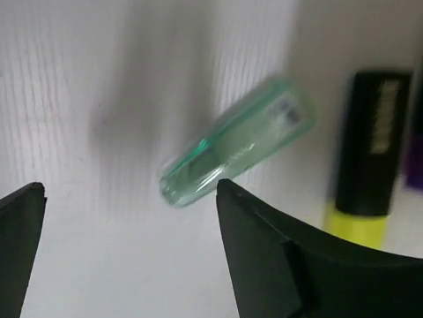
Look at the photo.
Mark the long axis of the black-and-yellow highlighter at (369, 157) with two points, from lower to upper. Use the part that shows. (350, 241) and (389, 69)
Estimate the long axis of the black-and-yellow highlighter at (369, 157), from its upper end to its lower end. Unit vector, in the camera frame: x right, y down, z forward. (-0.08, 0.94, 0.33)
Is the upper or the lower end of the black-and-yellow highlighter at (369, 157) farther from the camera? Lower
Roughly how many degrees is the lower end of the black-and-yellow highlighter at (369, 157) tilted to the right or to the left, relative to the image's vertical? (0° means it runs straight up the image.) 13° left
